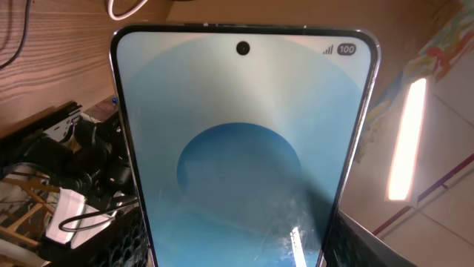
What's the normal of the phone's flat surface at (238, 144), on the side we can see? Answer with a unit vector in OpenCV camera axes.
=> x=-0.01, y=0.39, z=-0.92
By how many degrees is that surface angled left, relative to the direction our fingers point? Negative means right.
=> 0
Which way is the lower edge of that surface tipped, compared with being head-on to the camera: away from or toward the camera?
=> Away
